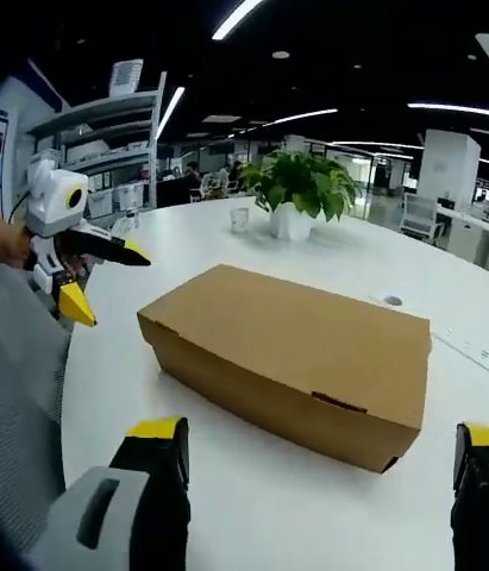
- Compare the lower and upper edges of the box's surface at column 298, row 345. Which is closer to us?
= The lower edge
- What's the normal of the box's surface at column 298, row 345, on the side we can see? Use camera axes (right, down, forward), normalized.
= (-0.05, -0.90, -0.44)
